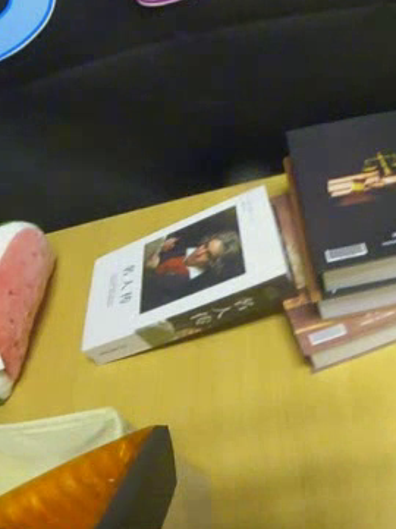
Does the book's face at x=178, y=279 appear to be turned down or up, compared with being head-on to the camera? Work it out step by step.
Normal (right, down, forward): x=-0.48, y=-0.62, z=-0.62
Result: Up.
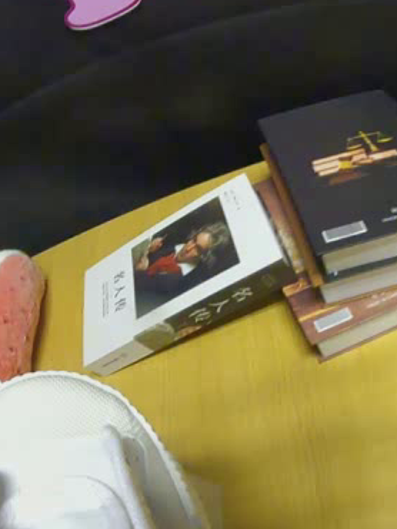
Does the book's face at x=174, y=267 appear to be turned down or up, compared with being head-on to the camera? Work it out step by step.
Normal (right, down, forward): x=-0.55, y=-0.54, z=-0.63
Result: Up.
